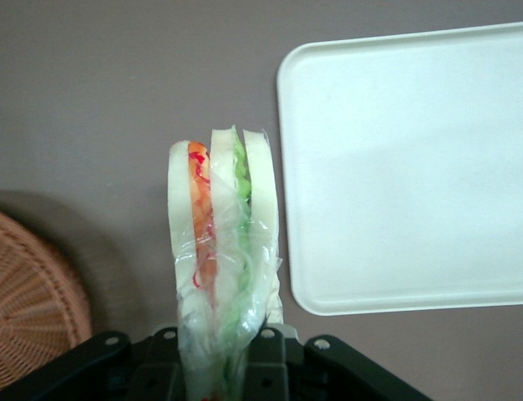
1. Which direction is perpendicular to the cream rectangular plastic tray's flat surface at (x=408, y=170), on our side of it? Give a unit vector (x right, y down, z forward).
x=-0.03, y=0.12, z=-0.99
